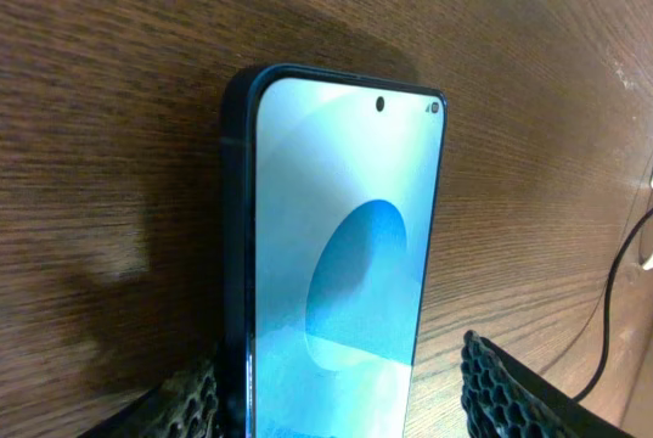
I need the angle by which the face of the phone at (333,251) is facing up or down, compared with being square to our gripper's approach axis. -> 7 degrees up.
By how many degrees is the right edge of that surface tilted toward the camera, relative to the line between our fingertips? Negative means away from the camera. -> -45
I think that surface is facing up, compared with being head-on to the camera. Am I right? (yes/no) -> No.
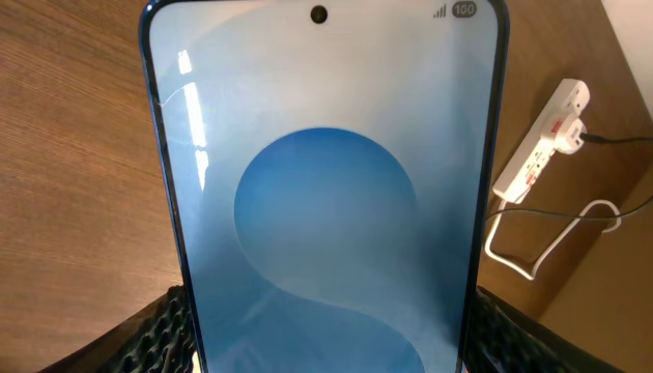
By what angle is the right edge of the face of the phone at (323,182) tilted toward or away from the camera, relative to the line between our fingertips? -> 1 degree away from the camera.
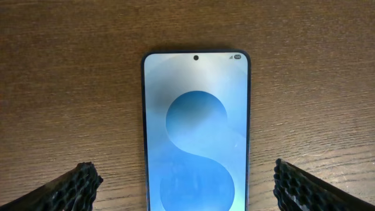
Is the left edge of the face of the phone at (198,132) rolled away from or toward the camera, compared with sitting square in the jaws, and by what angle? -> 1 degree toward the camera.
